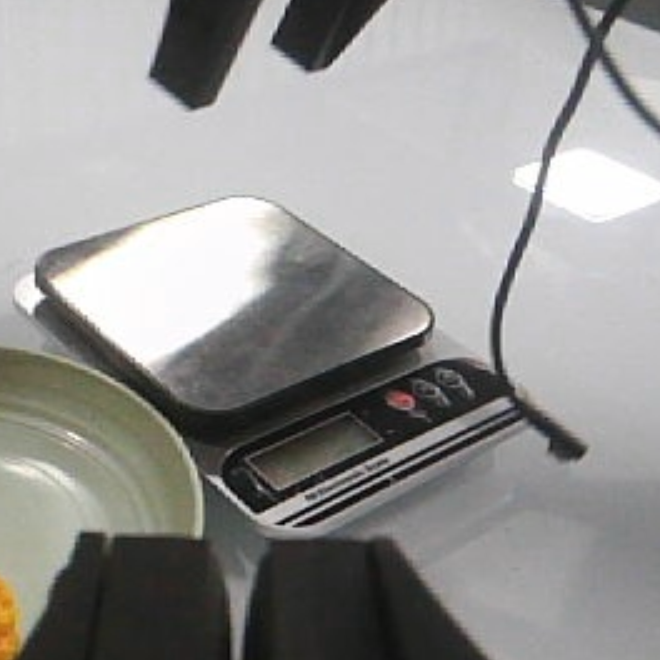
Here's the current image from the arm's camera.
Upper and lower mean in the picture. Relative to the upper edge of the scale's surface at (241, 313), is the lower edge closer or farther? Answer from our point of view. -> Closer
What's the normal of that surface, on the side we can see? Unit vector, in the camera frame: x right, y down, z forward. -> (0.11, -0.83, -0.55)
